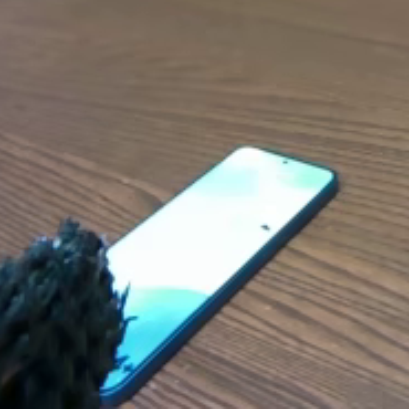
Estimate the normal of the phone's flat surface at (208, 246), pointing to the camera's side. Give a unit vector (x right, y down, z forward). (-0.23, -0.78, -0.58)
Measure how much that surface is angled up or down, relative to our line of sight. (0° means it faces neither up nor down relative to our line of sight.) 50 deg up.
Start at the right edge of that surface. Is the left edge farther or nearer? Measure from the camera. Farther.
